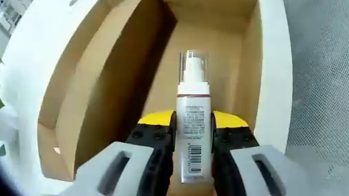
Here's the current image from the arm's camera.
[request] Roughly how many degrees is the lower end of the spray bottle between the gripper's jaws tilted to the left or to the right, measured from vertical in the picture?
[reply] 1 deg right
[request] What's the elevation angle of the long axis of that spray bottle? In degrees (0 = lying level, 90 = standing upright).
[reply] 2 deg
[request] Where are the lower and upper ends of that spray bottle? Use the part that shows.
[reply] (195, 183) and (192, 50)
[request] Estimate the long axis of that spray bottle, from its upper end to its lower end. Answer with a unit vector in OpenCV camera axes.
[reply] x=-0.02, y=0.99, z=-0.14
